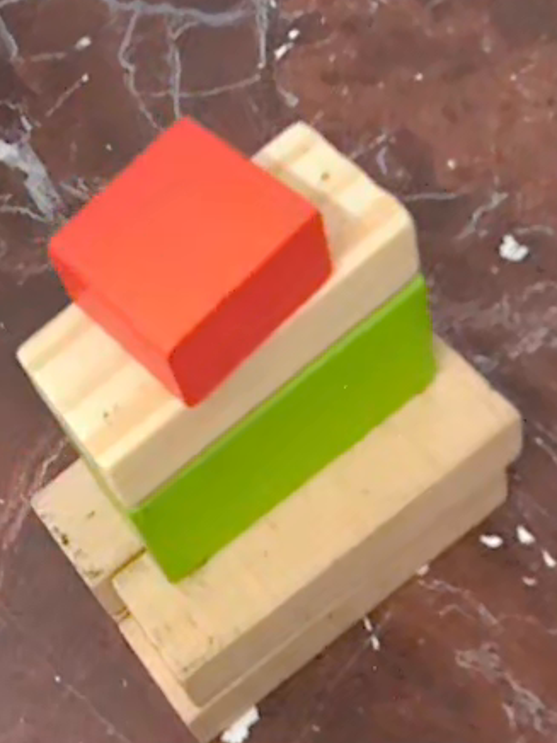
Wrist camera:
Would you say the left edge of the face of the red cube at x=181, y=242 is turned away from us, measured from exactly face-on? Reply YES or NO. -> YES
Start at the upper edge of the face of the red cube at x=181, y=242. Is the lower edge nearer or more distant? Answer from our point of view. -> Nearer
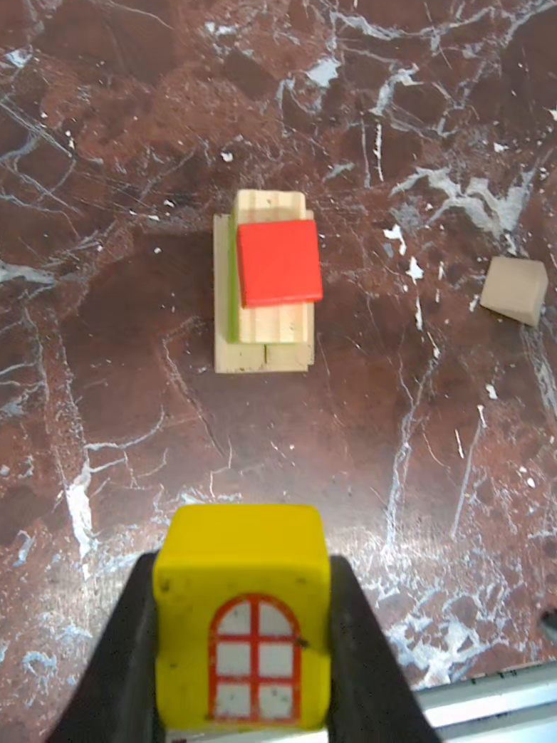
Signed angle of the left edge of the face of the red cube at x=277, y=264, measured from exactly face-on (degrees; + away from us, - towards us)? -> -10
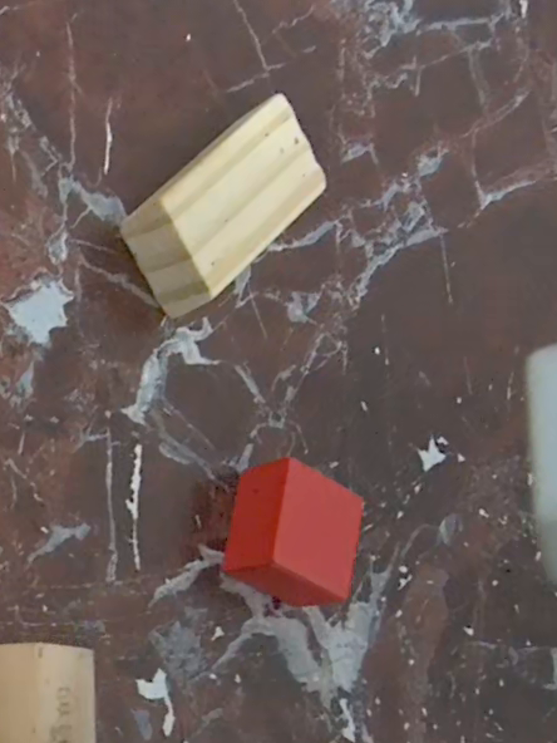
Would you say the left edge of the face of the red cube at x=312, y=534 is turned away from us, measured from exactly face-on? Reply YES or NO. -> NO
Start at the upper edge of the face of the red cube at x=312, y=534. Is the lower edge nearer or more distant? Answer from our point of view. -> Nearer
